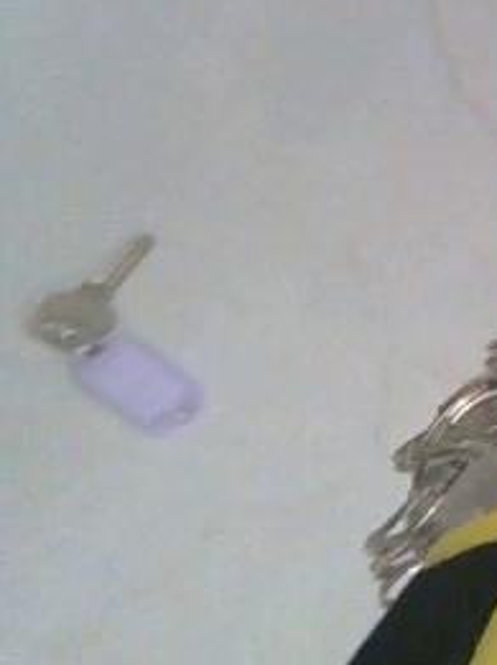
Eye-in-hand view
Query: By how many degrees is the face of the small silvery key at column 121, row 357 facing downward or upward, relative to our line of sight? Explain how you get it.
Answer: Normal (right, down, forward): [0.07, -0.48, -0.87]
Result: 28 deg upward.
